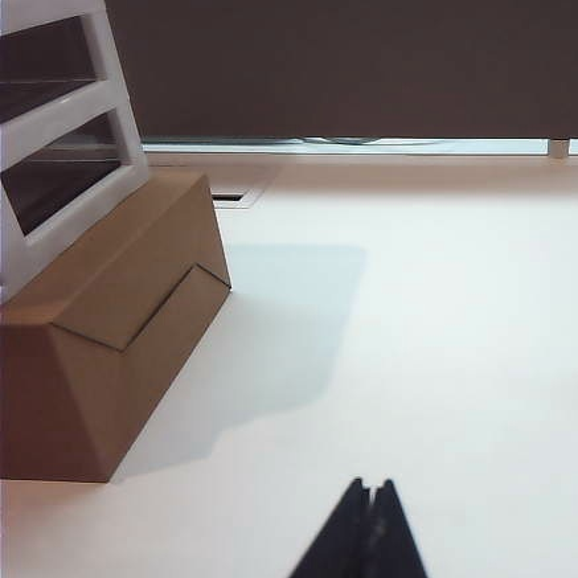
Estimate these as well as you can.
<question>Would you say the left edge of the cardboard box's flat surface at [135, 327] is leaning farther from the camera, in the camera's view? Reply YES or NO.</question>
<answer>NO</answer>
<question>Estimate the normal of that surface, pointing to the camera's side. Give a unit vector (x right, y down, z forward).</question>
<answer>[0.96, 0.03, -0.29]</answer>
